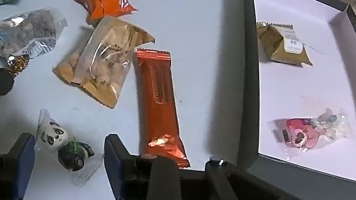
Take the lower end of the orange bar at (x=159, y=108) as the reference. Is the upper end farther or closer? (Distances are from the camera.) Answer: Farther
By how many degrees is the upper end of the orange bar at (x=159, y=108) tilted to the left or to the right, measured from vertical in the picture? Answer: Left by 8 deg
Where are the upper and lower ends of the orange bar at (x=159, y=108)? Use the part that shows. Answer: (x=149, y=46) and (x=166, y=171)
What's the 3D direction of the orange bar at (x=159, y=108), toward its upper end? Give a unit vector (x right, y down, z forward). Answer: (-0.16, -0.79, 0.60)
